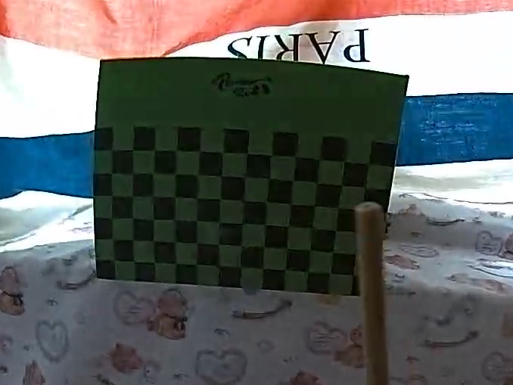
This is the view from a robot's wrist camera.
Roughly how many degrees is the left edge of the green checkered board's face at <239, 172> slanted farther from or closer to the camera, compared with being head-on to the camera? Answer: farther by 8°
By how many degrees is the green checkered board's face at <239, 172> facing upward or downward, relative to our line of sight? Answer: down by 9°
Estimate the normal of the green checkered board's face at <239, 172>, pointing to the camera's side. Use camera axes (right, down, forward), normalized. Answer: x=-0.10, y=0.19, z=-0.98
